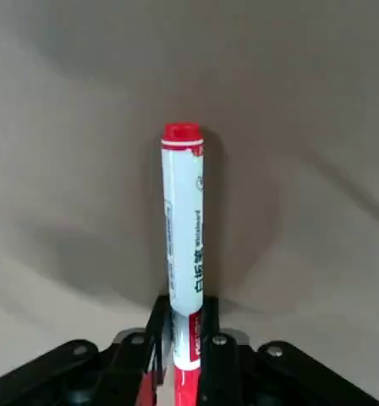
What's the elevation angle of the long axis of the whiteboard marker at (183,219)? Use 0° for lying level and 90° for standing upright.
1 degree
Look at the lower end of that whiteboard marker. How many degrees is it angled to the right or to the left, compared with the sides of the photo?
1 degree to the right
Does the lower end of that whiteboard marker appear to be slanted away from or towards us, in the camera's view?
away from us
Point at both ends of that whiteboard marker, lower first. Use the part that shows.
(185,316) and (181,123)
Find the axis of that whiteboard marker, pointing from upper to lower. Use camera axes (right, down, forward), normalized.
x=0.01, y=0.94, z=0.35
